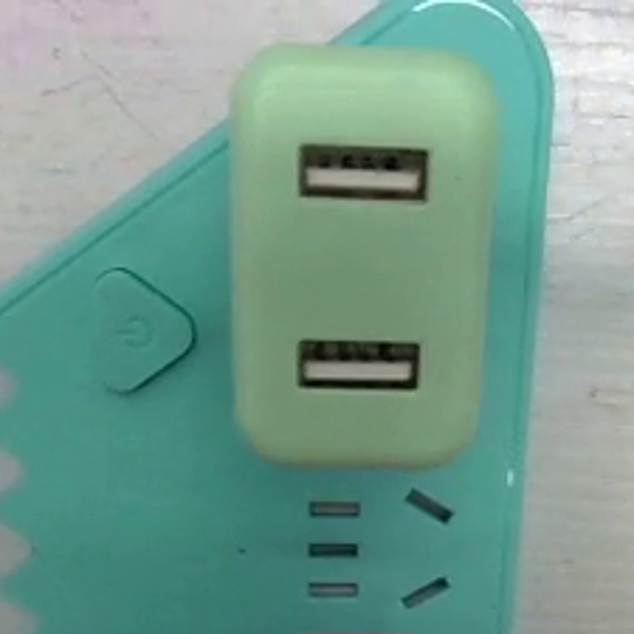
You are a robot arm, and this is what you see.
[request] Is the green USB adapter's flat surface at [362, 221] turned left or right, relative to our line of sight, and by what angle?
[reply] 0 degrees
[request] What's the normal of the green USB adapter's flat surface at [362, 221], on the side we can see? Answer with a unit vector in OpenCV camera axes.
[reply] (-0.04, -0.04, -1.00)
